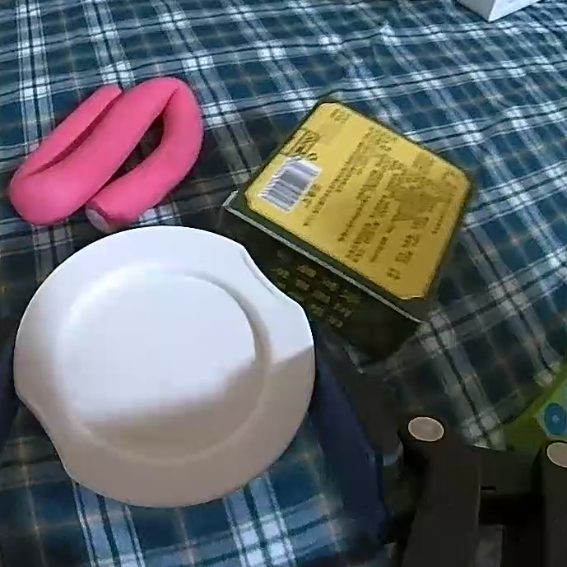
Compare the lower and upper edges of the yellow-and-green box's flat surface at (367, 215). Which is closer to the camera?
Lower
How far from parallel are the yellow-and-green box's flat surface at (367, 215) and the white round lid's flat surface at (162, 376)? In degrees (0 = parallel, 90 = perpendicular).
4°
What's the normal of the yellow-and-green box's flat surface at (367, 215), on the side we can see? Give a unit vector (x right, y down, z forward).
(0.19, -0.46, -0.87)
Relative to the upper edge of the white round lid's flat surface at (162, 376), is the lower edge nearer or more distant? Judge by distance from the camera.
Nearer
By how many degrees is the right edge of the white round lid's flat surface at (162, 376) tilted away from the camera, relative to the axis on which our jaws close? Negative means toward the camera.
1
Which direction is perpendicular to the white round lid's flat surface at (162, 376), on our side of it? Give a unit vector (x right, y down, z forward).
(0.24, -0.43, -0.87)
